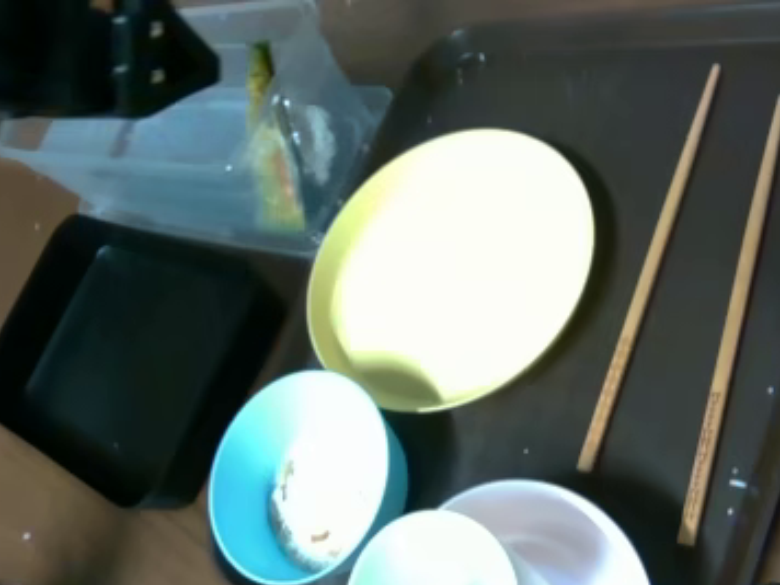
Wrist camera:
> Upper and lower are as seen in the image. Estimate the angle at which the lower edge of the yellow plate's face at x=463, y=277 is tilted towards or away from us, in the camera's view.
29° towards
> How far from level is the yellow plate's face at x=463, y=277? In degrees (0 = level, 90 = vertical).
0°
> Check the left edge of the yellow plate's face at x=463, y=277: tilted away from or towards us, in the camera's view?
away
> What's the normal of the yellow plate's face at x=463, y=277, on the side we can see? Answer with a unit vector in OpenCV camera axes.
x=-0.48, y=-0.43, z=-0.76
